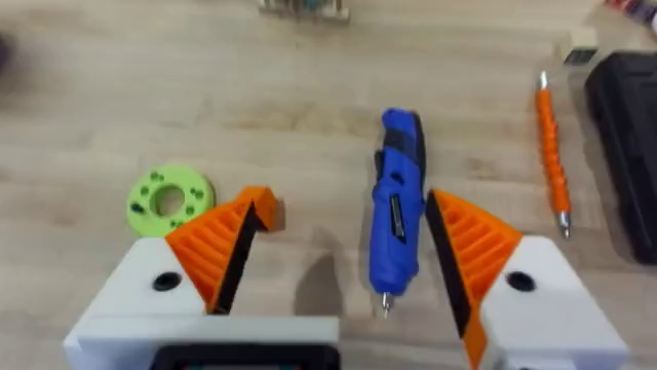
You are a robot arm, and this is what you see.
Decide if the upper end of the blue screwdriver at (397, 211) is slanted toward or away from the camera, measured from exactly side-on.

away from the camera

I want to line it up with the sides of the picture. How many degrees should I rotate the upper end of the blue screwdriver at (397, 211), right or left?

turn it left by 5 deg

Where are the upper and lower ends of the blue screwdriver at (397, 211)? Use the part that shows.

(406, 108) and (388, 317)

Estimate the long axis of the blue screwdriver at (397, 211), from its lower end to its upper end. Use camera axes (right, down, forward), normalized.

[0.16, -0.90, 0.40]

